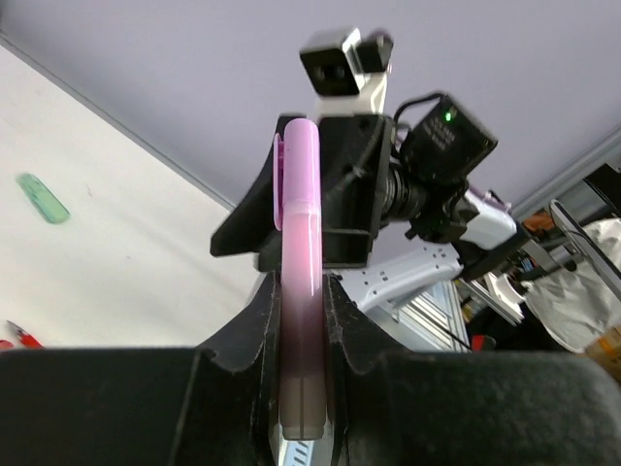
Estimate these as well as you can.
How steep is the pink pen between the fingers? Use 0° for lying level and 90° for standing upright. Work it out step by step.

Ends: lower x=306, y=439; upper x=295, y=118
Axis, upper to lower (right, down, forward): (0.04, 0.91, -0.42)
Up: (0.60, -0.62, -0.50)
Result: 19°

